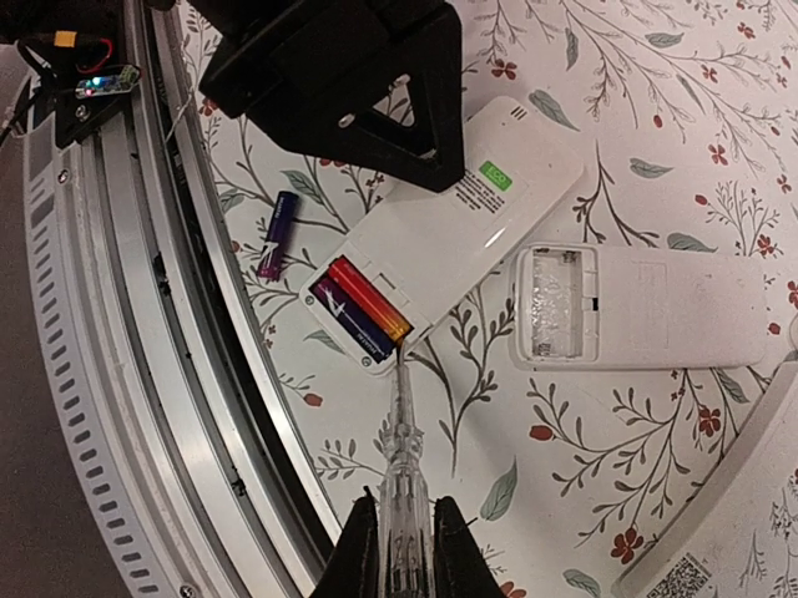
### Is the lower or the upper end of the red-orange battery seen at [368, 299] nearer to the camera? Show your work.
Ends: upper [334, 261]; lower [403, 336]
Axis, lower to upper (right, down, forward): x=-0.68, y=-0.71, z=0.19
Result: Lower.

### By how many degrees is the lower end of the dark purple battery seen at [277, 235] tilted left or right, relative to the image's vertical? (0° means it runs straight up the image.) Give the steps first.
Ends: lower [266, 279]; upper [290, 192]
Result: 16 degrees left.

